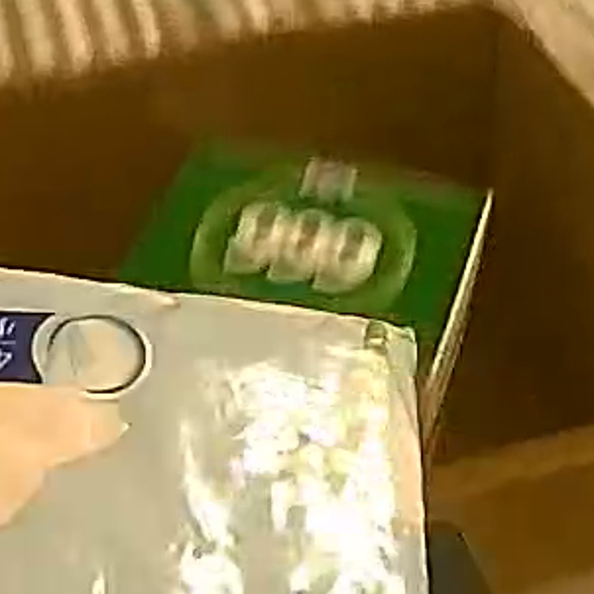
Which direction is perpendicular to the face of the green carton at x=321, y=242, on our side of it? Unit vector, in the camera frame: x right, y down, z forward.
x=0.00, y=-0.73, z=-0.68
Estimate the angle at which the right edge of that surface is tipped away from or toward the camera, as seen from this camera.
away by 1°
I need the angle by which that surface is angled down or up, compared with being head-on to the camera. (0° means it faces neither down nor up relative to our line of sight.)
up by 50°
